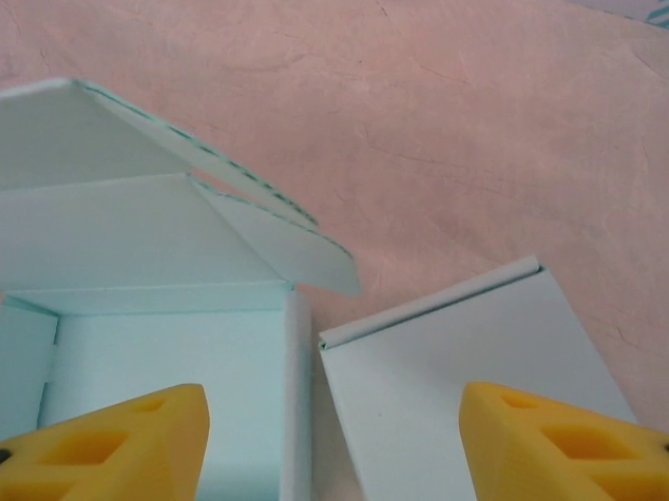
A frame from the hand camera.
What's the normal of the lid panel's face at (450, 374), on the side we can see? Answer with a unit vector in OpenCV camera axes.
x=-0.15, y=-0.35, z=-0.92

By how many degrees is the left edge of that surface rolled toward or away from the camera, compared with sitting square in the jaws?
away by 9°

